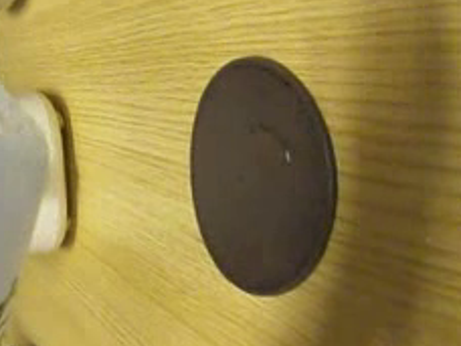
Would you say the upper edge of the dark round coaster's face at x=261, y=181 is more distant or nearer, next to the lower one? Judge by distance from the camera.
nearer

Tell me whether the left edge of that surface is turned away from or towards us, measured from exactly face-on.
away from us

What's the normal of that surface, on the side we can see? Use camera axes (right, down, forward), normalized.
(-0.81, 0.11, -0.58)

